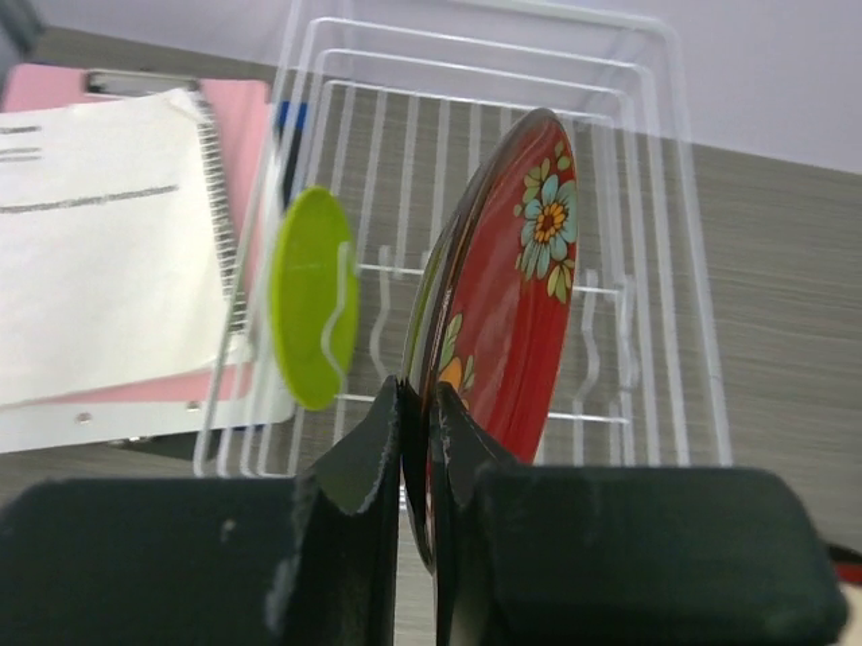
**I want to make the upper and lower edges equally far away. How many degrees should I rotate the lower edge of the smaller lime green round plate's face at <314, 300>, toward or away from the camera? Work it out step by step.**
Normal (right, down, forward): [0.98, 0.01, -0.19]
Result: Turn it 1 deg away from the camera

